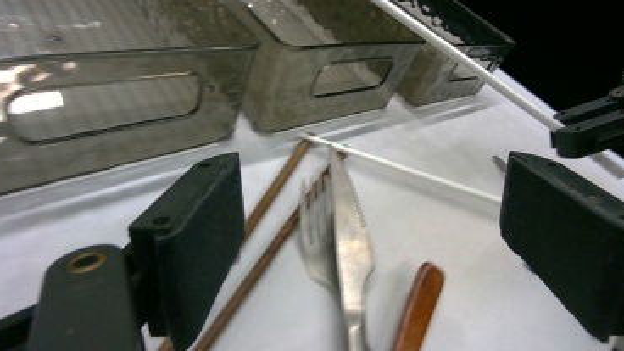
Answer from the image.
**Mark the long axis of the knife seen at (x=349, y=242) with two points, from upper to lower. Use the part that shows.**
(x=339, y=147) and (x=361, y=350)

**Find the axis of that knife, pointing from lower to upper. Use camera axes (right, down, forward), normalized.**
x=-0.03, y=-0.78, z=0.62

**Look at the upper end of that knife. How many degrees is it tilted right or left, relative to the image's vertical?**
6 degrees left

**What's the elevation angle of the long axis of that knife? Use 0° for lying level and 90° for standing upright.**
3 degrees

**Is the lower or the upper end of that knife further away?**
Upper

